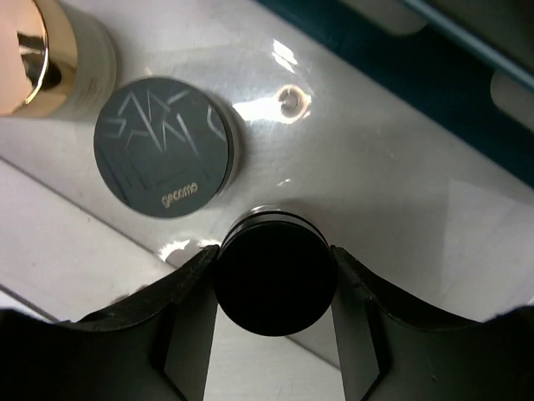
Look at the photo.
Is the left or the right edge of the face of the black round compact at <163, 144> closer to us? the right edge
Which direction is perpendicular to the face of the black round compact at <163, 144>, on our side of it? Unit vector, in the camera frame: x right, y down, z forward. (-0.07, 0.16, -0.98)
